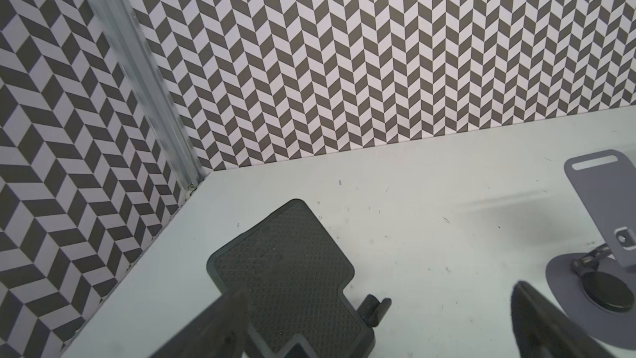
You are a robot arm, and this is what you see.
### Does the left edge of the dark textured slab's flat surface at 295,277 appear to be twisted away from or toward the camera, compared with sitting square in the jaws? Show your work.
Normal (right, down, forward): [0.29, -0.40, -0.87]
Line between the fingertips: [0.98, 0.01, -0.20]
Result: Toward

